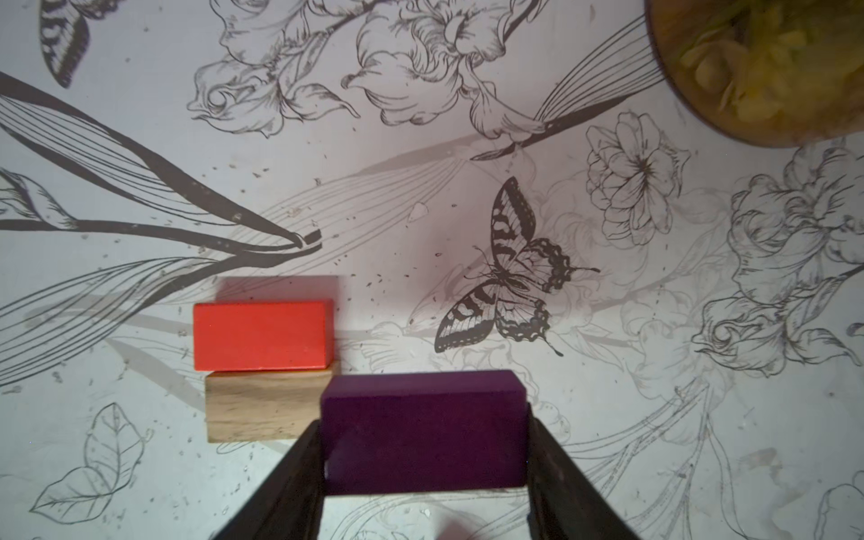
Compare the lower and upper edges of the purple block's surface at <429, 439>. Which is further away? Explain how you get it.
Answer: Normal (right, down, forward): (0.07, 0.10, -0.99)
Result: Lower
